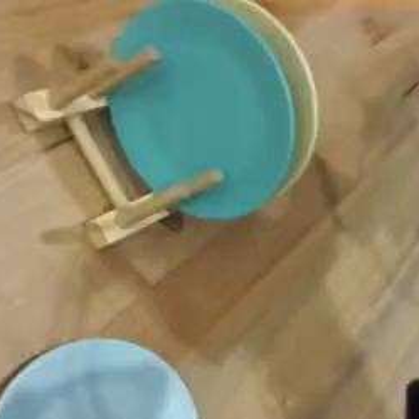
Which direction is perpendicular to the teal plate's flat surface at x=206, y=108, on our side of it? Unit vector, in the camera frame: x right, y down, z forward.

(-0.54, 0.26, -0.80)

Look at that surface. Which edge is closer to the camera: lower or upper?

upper

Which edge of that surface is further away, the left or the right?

left

